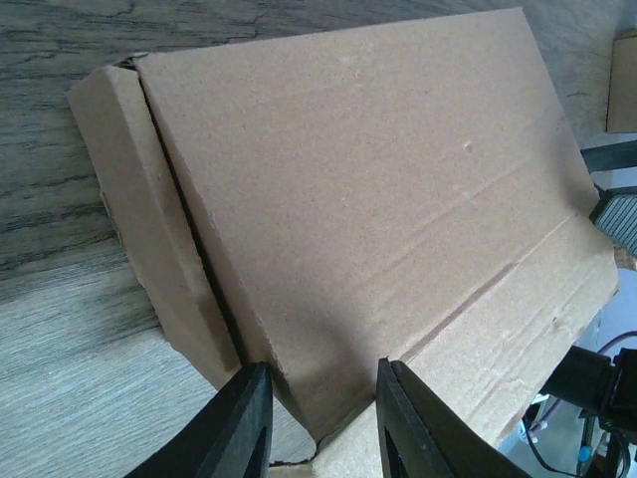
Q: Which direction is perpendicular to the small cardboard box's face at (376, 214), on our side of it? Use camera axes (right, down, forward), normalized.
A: (0.53, -0.14, -0.84)
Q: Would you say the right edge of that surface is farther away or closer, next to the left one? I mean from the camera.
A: Farther away.
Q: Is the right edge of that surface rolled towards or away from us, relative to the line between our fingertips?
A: Away from us.
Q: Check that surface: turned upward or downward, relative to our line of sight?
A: Upward.
